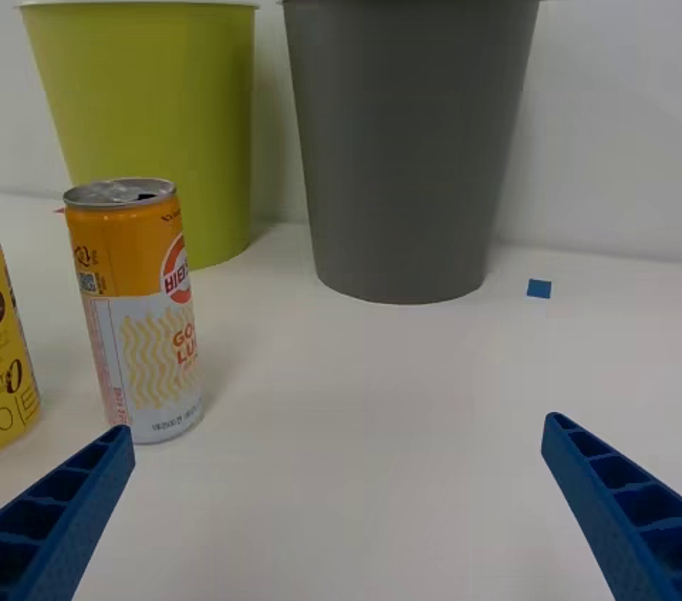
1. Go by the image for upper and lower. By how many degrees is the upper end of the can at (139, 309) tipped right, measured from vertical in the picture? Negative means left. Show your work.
Ends: upper (118, 178); lower (160, 441)
Result: -9
